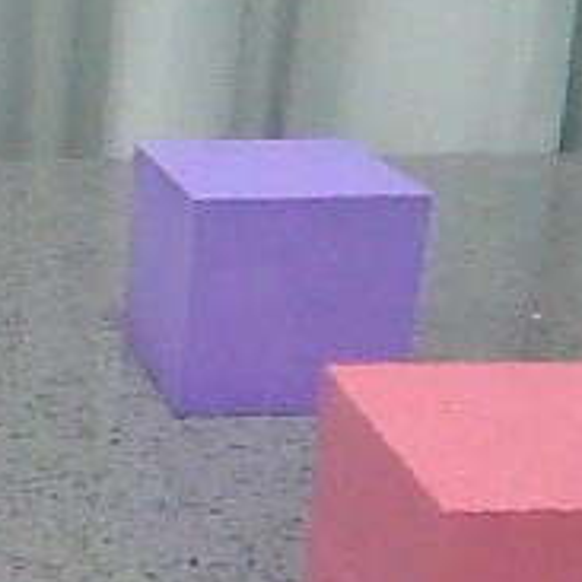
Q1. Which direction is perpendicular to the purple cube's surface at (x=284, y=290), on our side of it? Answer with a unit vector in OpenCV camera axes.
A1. (0.32, 0.34, -0.89)

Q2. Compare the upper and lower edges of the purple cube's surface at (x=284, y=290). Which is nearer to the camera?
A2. Upper

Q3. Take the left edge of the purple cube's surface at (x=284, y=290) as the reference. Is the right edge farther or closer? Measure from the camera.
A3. Farther

